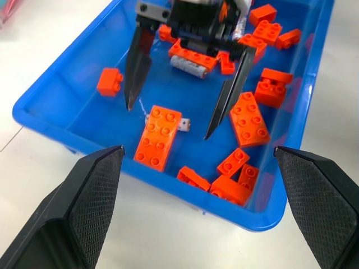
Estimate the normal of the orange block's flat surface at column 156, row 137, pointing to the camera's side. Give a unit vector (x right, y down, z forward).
(-0.11, -0.29, -0.95)
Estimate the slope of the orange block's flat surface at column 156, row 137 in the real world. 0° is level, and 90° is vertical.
8 degrees
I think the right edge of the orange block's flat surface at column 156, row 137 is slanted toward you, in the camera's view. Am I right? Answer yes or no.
Yes
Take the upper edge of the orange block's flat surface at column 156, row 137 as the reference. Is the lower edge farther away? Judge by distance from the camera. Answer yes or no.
No
